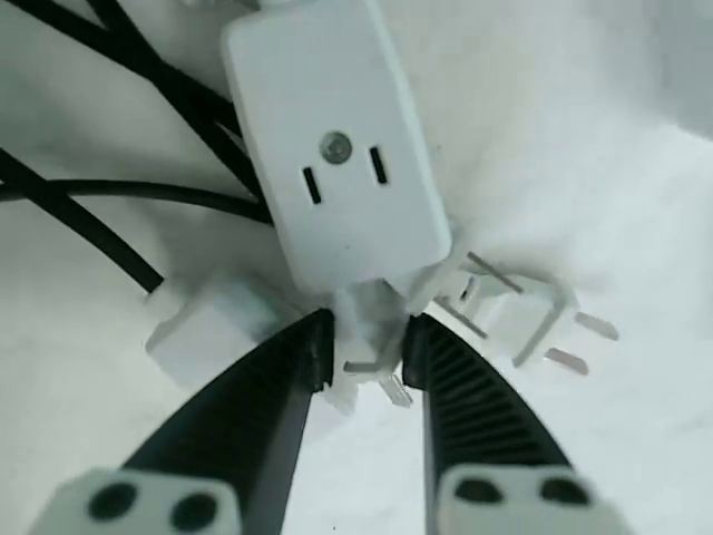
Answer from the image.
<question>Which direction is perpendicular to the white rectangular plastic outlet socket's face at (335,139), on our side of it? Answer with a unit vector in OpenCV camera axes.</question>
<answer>(-0.05, 0.41, -0.91)</answer>
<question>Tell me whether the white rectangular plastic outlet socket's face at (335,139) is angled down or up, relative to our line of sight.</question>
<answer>Down.</answer>
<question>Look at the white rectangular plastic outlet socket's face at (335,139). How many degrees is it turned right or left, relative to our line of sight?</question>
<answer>5 degrees left.</answer>
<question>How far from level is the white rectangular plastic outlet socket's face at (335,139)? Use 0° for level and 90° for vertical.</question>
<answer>4 degrees.</answer>
